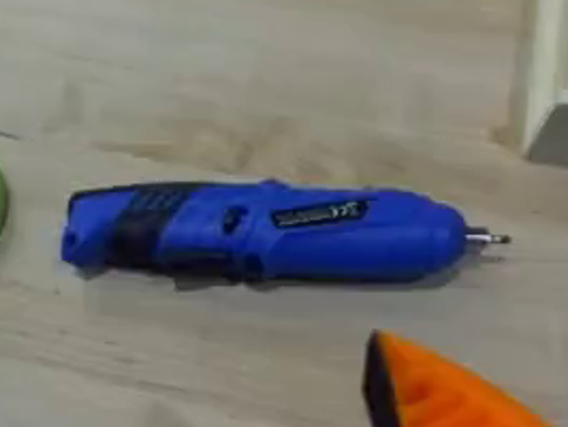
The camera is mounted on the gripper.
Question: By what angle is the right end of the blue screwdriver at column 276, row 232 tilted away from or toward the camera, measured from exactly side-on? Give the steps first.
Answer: Ends: right column 509, row 238; left column 63, row 227
Axis, left to right (right, down, forward): x=1.00, y=0.03, z=0.02
Result: Away by 1°.

